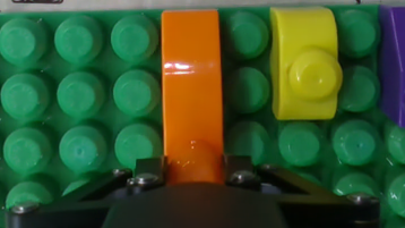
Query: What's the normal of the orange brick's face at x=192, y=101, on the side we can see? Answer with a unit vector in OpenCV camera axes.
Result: x=-0.01, y=0.05, z=-1.00
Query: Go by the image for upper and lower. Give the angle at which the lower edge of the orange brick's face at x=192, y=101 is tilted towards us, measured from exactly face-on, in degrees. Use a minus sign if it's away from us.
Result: -2
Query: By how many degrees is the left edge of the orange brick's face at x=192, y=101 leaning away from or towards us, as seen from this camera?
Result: away from us by 2°
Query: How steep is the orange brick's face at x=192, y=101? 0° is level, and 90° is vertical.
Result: 11°
